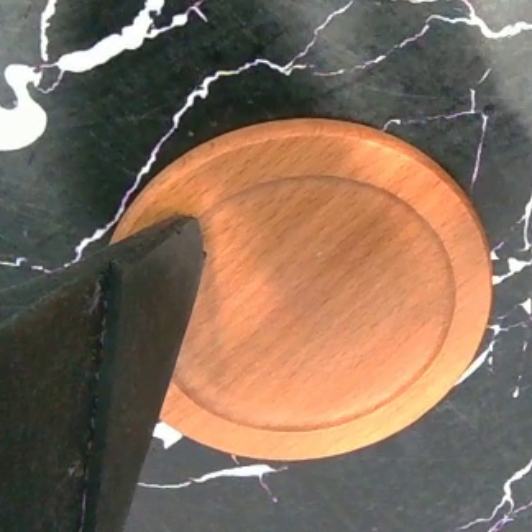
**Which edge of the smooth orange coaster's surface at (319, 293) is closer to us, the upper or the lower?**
the upper edge

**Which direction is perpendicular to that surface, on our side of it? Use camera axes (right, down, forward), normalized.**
x=-0.04, y=0.45, z=-0.89

